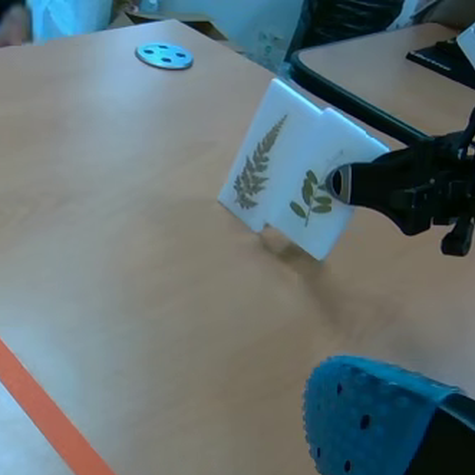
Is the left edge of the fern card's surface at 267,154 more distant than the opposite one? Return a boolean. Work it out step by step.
Normal (right, down, forward): x=-0.63, y=0.20, z=-0.75
Result: true
